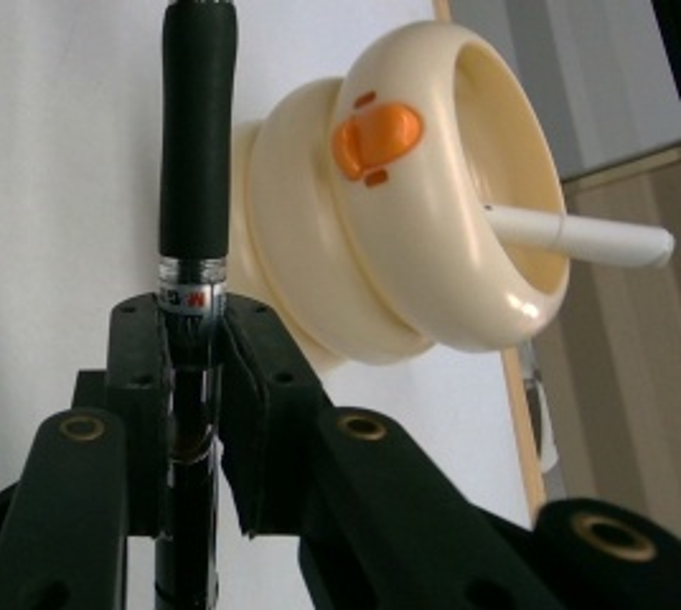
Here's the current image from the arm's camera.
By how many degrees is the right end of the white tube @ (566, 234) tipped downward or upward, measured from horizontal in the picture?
Down by 10°

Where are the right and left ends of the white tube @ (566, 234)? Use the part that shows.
(670, 253) and (480, 218)

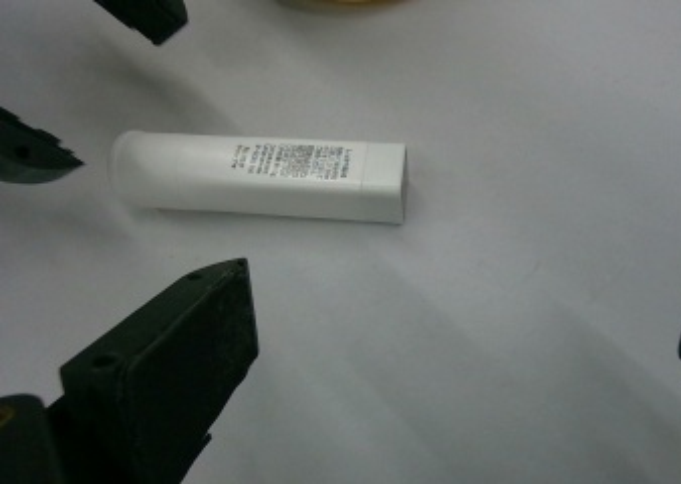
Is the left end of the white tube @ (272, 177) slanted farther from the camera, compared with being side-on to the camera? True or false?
True

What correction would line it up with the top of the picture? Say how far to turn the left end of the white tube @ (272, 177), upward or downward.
Turn it down by 3°

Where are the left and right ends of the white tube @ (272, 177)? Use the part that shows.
(109, 168) and (405, 184)

